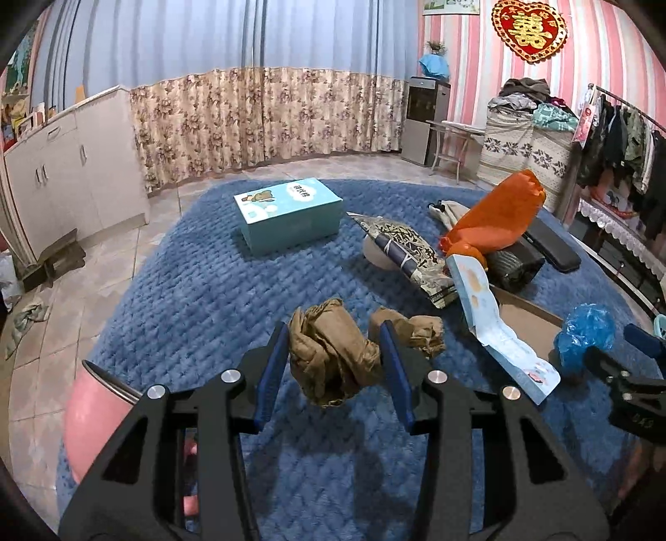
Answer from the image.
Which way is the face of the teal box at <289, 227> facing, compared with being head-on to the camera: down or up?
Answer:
down
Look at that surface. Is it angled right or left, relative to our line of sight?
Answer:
right
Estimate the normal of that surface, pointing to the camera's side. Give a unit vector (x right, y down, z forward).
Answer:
(0.49, 0.54, -0.68)
